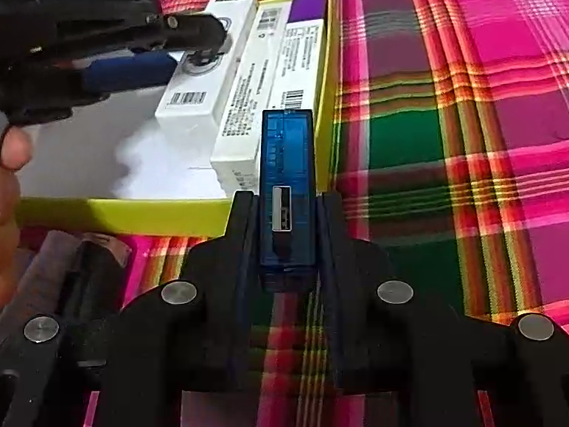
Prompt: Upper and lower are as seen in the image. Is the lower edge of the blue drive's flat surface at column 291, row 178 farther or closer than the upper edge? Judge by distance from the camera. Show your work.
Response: Normal (right, down, forward): [-0.08, -0.50, -0.86]
Result: Closer

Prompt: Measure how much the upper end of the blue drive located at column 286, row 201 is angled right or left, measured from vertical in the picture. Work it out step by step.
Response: Ends: upper column 288, row 110; lower column 285, row 292
Result: 1 degree right

